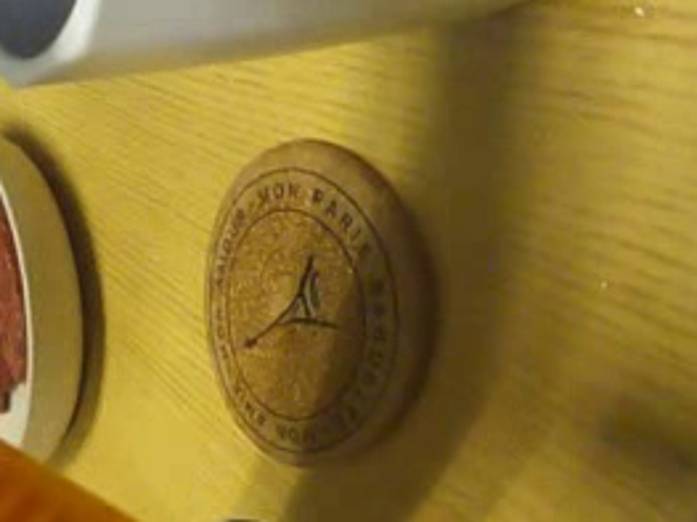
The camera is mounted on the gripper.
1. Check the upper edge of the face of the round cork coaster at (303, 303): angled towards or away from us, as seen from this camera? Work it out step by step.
Normal (right, down, forward): (-0.71, 0.17, -0.69)
Result: Towards.
